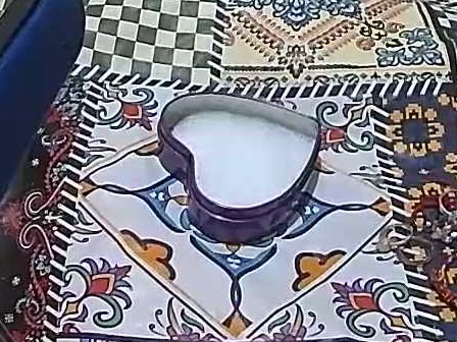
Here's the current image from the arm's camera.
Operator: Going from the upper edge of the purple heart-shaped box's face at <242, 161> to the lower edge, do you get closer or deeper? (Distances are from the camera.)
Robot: Closer.
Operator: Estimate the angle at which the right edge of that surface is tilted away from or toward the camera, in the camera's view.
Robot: 5° away from the camera.
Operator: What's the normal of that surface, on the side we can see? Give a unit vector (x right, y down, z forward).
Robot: [0.05, -0.65, -0.76]
